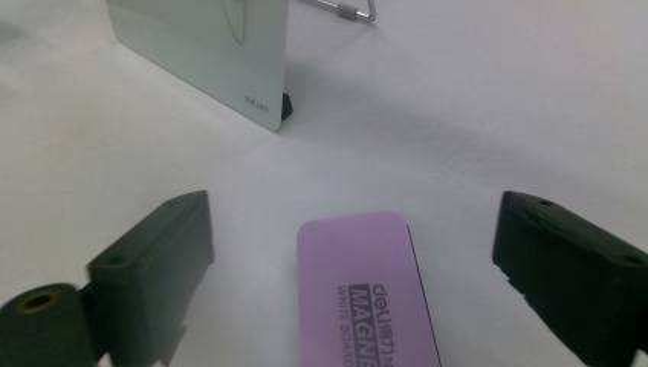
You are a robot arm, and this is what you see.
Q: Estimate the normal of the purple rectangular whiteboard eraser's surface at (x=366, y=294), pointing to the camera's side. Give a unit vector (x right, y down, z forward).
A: (-0.11, -0.55, -0.83)
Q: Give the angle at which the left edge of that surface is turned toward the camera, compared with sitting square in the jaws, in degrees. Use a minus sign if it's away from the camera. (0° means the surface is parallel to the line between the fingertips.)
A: -7
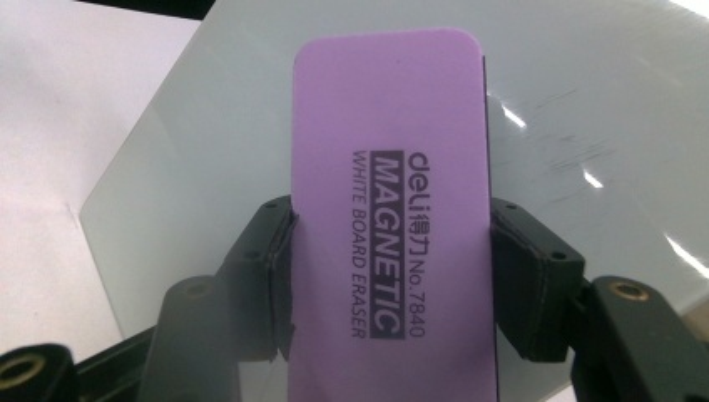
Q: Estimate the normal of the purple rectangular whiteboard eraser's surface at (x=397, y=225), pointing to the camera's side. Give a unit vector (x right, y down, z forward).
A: (-0.16, -0.06, -0.99)
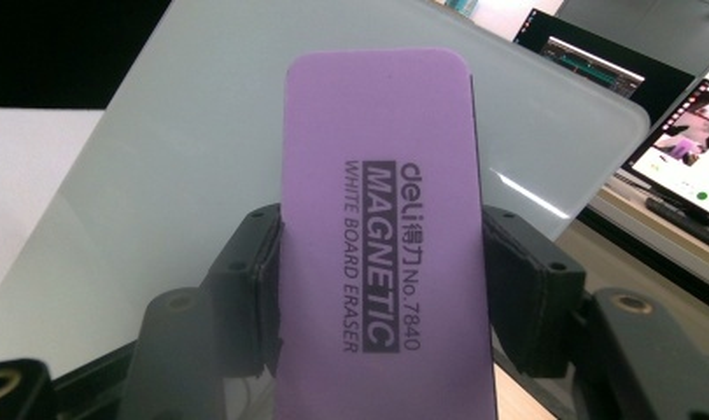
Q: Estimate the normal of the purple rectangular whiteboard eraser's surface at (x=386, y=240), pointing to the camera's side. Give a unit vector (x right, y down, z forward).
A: (-0.07, -0.15, -0.99)
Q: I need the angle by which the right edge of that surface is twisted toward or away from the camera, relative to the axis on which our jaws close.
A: toward by 6°
